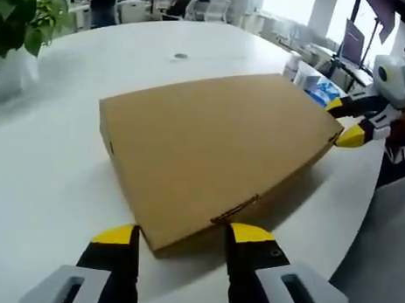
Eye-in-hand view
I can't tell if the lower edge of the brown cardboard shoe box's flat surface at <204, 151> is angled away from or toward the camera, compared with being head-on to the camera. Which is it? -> Toward
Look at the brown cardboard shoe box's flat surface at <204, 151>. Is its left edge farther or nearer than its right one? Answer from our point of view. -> Nearer
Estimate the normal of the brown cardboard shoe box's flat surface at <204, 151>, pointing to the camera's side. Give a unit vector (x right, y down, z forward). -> [0.19, -0.62, -0.76]
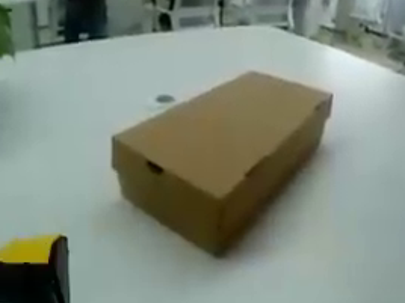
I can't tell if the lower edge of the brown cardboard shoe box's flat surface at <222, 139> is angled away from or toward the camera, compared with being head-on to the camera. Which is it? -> Toward
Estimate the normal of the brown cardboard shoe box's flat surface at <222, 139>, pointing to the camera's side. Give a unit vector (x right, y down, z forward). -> [0.01, -0.83, -0.56]
